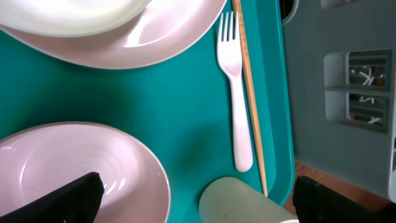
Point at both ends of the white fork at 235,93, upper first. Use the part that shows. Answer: 224,13 and 246,171
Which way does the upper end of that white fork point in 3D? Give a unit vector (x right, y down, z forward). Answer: [-0.18, -0.95, -0.25]
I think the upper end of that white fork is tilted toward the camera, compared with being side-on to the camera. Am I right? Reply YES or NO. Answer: YES
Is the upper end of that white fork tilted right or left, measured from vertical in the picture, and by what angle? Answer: left by 8°
